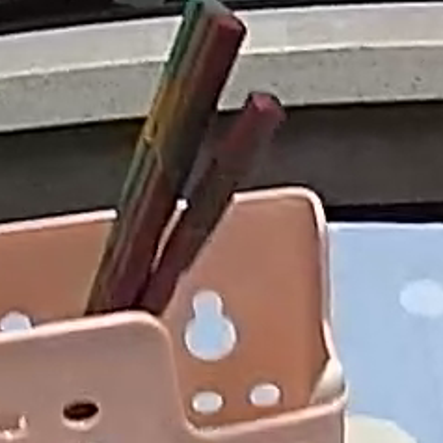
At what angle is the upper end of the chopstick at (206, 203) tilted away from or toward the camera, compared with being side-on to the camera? 36° toward.
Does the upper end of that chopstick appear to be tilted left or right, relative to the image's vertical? Right.
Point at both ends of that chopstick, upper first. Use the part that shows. (267, 93) and (144, 313)
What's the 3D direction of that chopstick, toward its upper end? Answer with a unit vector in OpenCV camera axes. x=0.40, y=-0.70, z=-0.59
